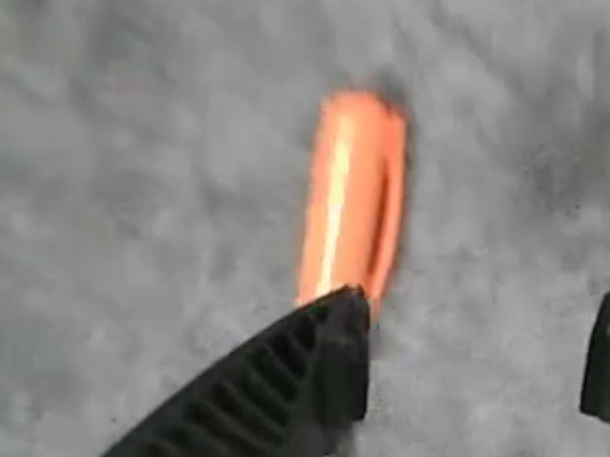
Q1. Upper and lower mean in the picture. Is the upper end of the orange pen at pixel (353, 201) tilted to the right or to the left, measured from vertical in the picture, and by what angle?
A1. 7° right.

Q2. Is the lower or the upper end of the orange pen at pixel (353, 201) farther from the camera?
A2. Lower.

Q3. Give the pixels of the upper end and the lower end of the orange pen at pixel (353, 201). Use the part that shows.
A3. (367, 91) and (339, 312)

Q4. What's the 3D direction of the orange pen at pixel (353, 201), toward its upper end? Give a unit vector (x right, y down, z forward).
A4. (0.11, -0.95, -0.28)

